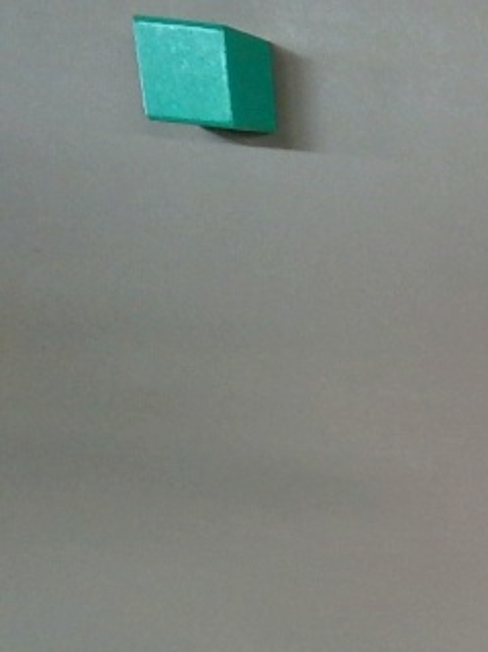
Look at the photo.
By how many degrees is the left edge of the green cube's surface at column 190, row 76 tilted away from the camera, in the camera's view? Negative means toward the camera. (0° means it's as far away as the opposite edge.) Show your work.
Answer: Normal (right, down, forward): [-0.46, 0.18, -0.87]
Result: 29
